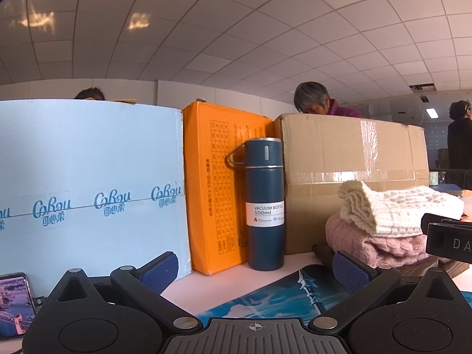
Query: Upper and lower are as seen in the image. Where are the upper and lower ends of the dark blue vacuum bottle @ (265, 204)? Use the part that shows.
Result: (262, 138) and (267, 270)
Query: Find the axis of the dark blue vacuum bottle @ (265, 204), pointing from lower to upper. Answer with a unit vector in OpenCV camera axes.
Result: [-0.04, -1.00, 0.00]
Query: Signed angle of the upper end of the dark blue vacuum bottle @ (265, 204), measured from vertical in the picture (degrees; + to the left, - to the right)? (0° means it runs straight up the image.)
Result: 2
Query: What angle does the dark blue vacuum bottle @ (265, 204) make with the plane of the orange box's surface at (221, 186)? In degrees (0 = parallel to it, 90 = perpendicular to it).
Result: 2°
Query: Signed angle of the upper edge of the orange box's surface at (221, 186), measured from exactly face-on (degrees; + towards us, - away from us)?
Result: -2
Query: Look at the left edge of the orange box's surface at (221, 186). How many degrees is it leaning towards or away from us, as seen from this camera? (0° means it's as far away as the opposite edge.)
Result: towards by 40°
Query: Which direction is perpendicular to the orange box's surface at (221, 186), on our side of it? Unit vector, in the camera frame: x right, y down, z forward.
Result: [0.68, -0.06, -0.73]
